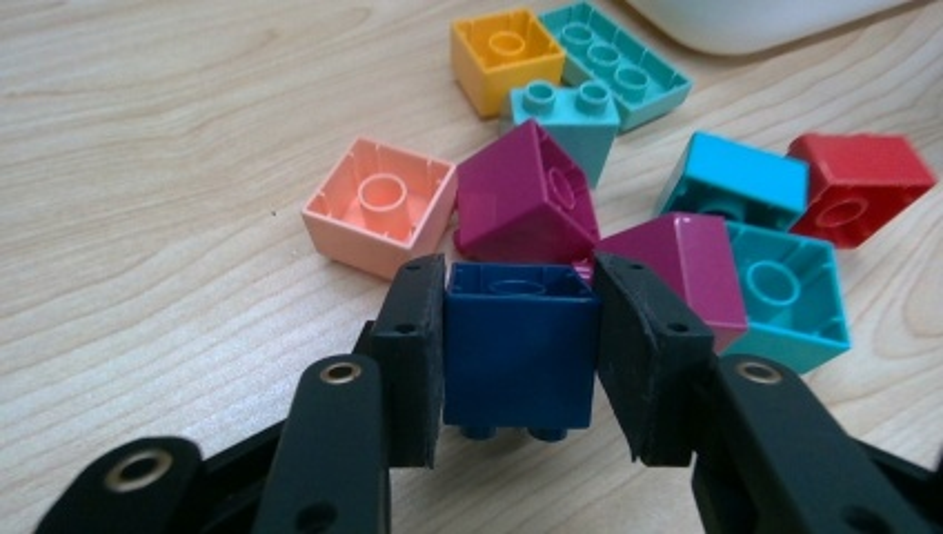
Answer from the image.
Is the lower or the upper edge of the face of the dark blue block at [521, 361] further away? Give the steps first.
Normal (right, down, forward): (-0.03, 0.14, -0.99)
Result: lower
